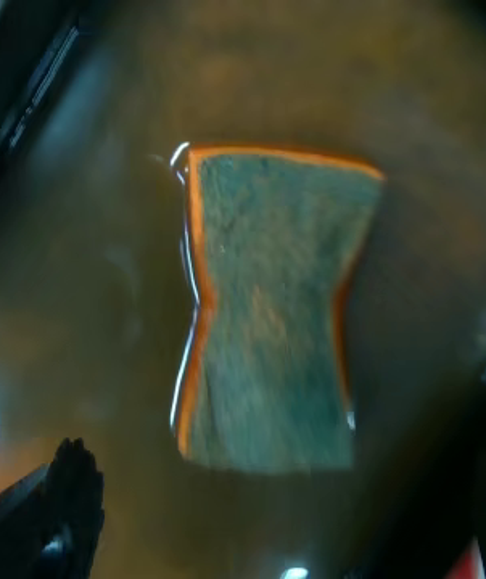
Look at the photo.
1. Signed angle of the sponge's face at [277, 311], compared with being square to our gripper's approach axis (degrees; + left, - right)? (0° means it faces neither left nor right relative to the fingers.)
-7
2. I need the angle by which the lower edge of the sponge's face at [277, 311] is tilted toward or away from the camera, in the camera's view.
Away by 16 degrees
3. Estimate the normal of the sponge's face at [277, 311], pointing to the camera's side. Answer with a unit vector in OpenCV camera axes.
(0.04, 0.24, -0.97)
